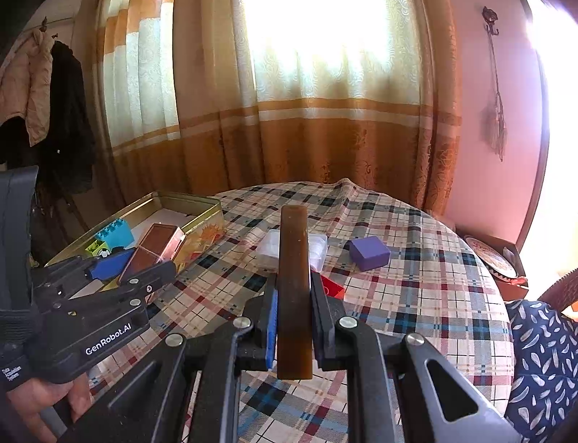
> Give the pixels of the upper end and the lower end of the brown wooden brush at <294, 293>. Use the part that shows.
<293, 205> and <294, 379>
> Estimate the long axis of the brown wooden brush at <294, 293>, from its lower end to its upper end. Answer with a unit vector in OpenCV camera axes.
x=0.00, y=-0.81, z=0.59
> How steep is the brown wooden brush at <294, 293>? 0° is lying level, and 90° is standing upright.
23 degrees
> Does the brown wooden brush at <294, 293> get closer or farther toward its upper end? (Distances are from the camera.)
Farther
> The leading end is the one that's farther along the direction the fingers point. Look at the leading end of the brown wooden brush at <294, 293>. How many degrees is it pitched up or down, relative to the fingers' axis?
40 degrees up
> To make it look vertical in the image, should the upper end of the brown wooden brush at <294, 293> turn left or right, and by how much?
0 degrees
